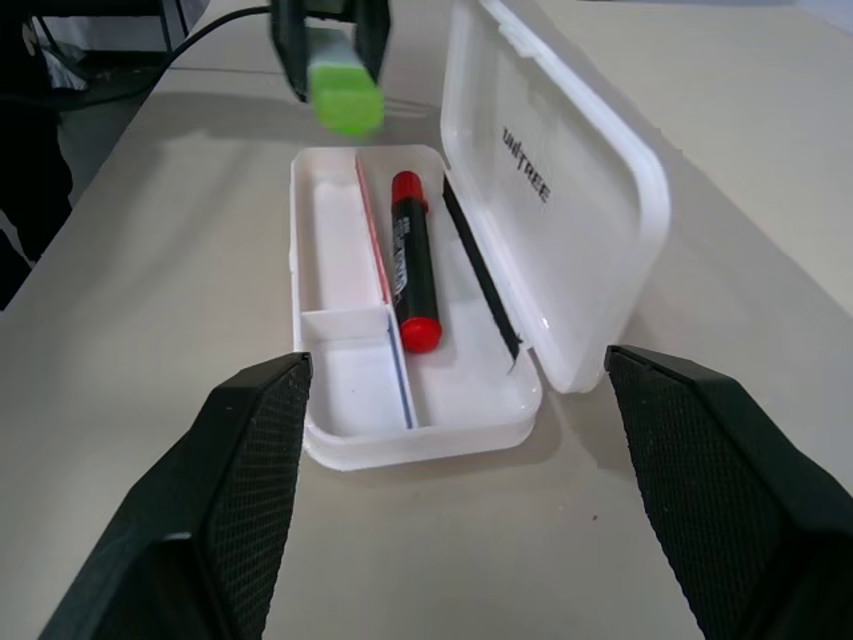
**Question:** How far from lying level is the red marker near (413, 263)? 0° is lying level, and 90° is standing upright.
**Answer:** 0 degrees.

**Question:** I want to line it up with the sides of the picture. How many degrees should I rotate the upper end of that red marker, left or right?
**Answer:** Turn it right by 5 degrees.

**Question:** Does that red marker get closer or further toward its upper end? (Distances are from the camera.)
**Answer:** Further.

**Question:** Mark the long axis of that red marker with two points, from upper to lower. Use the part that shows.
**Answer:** (405, 171) and (420, 353)

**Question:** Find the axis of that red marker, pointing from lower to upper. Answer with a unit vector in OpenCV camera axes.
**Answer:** (-0.07, -0.71, 0.70)

